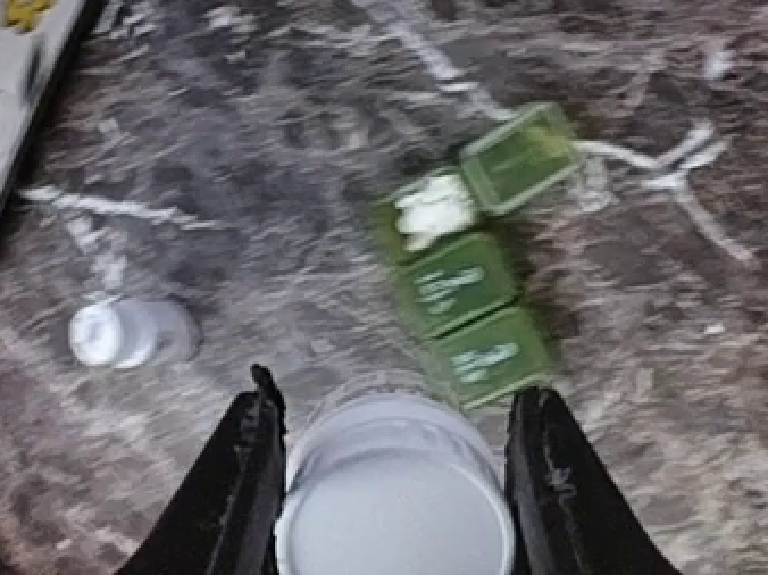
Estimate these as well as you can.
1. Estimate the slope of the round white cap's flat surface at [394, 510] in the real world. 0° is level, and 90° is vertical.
25 degrees.
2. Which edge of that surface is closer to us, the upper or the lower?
The upper edge.
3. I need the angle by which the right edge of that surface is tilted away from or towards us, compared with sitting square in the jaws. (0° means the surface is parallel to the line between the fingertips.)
1 degree away from us.
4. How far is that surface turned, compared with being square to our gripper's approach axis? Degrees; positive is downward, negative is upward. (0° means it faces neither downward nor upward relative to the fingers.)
-28
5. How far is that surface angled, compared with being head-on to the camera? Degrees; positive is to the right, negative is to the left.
1
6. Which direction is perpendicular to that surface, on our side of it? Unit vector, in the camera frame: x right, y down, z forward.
(-0.01, 0.27, -0.96)
